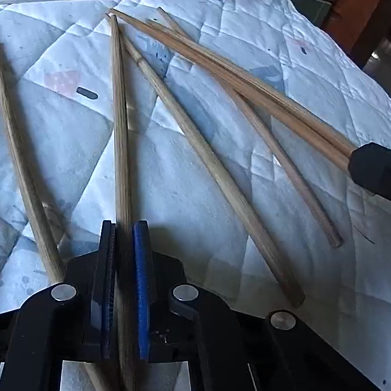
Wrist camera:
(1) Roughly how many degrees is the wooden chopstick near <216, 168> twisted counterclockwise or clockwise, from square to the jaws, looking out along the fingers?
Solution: CCW by 35 degrees
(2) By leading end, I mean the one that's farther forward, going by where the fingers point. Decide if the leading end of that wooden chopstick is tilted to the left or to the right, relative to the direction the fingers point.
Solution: left
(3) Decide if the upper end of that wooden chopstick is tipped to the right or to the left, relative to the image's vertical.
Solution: left
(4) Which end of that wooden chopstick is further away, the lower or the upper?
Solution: upper
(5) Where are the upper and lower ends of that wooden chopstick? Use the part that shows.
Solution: <121, 36> and <301, 304>
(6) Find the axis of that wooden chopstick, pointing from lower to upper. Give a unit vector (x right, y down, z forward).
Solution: (-0.50, -0.81, 0.29)
